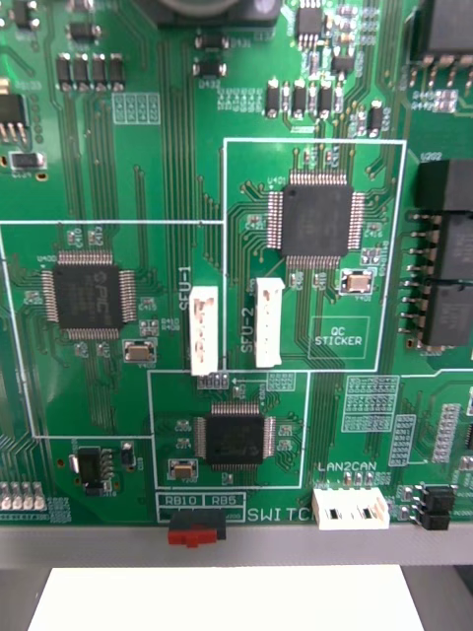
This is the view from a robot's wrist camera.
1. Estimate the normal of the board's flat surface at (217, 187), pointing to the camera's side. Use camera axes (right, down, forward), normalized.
(0.03, 0.30, -0.95)
